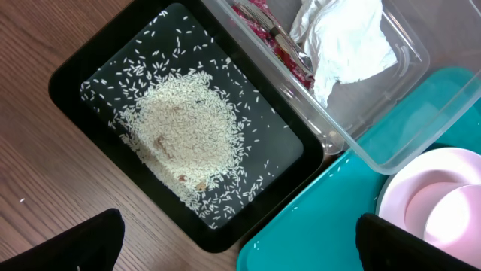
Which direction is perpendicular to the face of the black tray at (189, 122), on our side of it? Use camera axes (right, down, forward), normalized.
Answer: x=0.08, y=0.11, z=-0.99
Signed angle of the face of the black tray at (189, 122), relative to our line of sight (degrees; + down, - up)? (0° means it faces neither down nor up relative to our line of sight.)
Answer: 3
